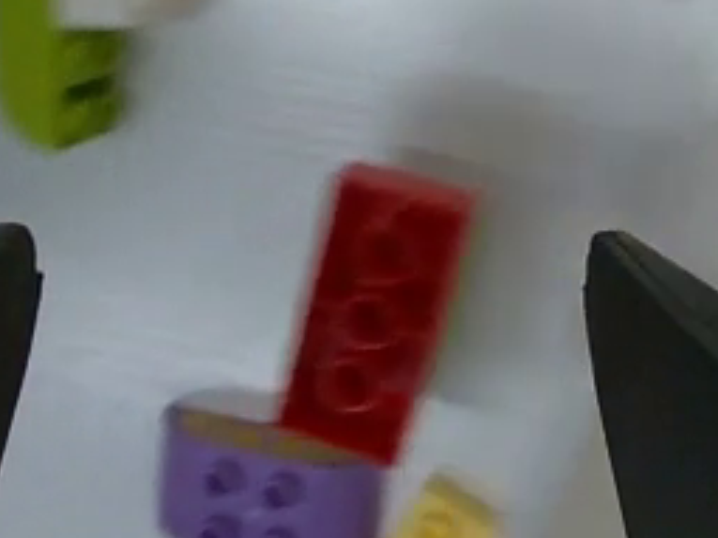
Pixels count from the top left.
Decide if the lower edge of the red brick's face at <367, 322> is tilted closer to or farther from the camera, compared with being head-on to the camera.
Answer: farther from the camera
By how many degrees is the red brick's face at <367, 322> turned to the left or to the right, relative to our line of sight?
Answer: 14 degrees to the left
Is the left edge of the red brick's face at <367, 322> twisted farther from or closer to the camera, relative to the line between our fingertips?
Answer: farther from the camera
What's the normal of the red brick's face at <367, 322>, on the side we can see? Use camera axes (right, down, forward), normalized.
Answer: [-0.24, 0.25, -0.94]
